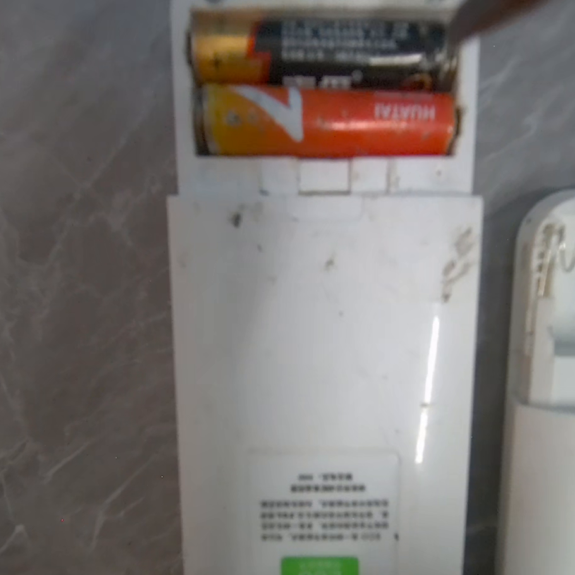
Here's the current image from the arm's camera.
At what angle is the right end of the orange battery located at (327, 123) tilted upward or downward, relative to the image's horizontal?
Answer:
Downward by 1 degree
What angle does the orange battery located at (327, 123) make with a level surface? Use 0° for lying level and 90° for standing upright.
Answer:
18 degrees
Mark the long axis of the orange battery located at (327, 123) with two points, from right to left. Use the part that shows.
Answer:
(458, 125) and (195, 122)
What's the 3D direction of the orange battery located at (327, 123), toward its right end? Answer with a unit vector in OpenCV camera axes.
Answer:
[1.00, -0.01, -0.06]
